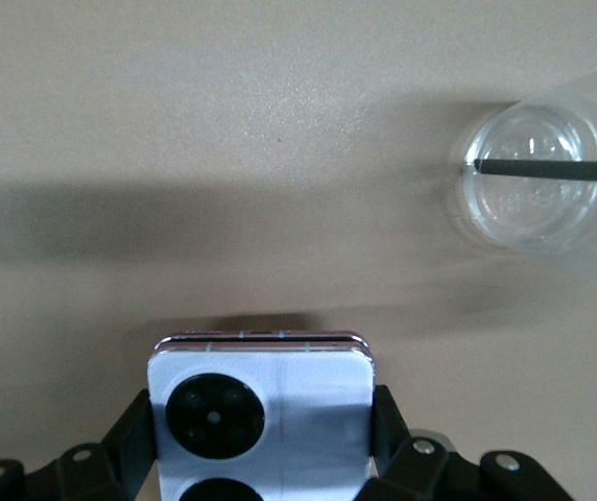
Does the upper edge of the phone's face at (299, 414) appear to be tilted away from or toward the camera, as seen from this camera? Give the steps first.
Normal (right, down, forward): (0.01, 0.16, -0.99)
Result: Toward the camera
